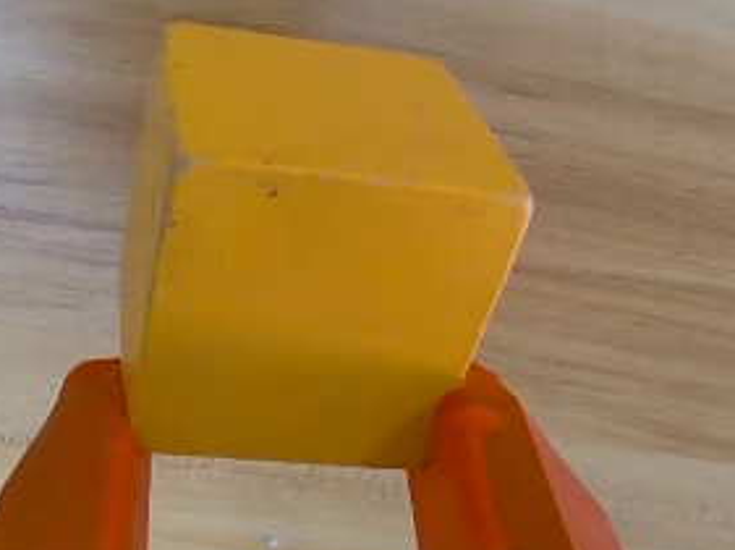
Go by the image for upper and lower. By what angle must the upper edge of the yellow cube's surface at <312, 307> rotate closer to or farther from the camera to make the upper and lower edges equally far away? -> turn it 37 deg farther from the camera
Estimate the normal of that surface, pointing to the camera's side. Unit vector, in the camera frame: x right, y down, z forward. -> [0.14, 0.57, -0.81]
